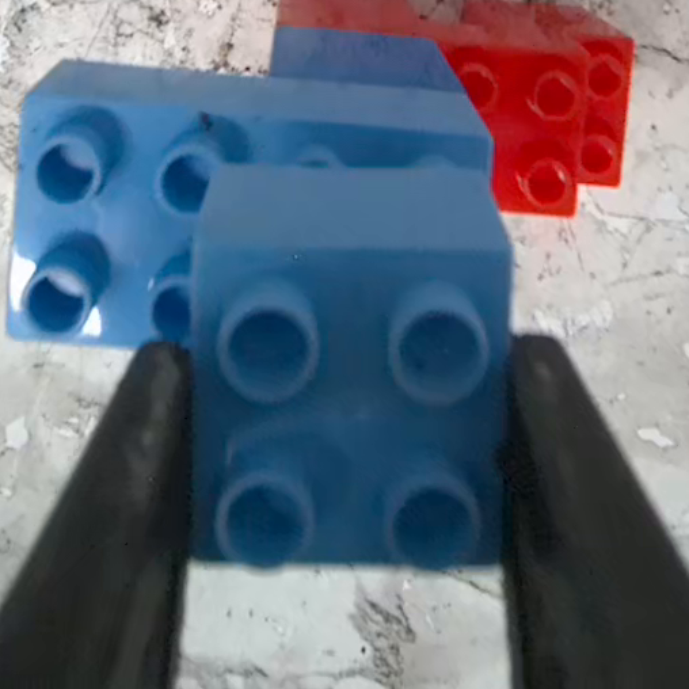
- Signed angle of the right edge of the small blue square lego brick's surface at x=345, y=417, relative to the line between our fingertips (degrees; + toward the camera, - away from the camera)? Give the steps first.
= Normal (right, down, forward): (0.08, 0.41, -0.91)
Line between the fingertips: (1.00, 0.00, 0.02)
Result: -3
